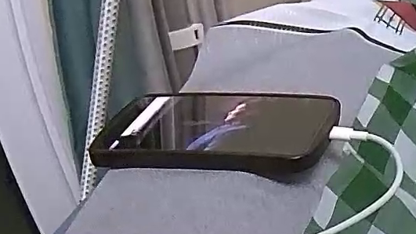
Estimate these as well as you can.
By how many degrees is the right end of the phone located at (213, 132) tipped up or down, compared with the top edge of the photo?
Down by 1°.
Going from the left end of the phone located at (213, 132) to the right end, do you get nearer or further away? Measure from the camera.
Nearer.
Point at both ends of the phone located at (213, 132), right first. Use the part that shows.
(338, 136) and (90, 134)
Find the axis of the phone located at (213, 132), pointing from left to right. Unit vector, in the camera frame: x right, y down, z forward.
x=0.91, y=0.05, z=-0.41
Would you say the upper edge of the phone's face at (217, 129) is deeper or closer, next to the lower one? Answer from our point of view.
Deeper.
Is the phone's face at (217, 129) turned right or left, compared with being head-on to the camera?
Left.
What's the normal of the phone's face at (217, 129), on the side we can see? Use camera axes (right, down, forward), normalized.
x=-0.16, y=-0.87, z=-0.46
